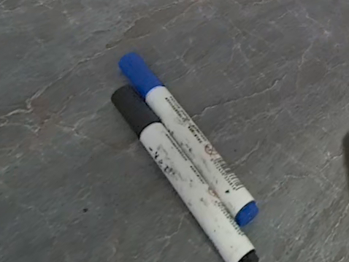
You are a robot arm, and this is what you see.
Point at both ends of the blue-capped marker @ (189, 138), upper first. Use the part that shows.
(125, 54) and (252, 219)
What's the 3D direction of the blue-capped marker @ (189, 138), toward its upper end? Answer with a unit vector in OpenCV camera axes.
(-0.53, -0.68, 0.50)
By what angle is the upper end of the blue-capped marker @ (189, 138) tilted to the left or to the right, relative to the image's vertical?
to the left by 38 degrees
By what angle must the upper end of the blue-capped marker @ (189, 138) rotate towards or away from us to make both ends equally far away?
turn it towards us by 30 degrees
